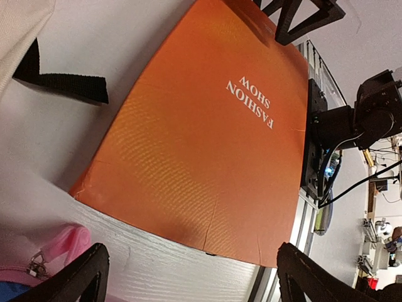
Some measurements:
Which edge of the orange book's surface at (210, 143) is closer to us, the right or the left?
Left.
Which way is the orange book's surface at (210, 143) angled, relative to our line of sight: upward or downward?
Up.
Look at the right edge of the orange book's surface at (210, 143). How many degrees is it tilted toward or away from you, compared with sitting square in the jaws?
34 degrees away.
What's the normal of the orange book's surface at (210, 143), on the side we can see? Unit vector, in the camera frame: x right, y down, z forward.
(0.58, -0.17, -0.80)
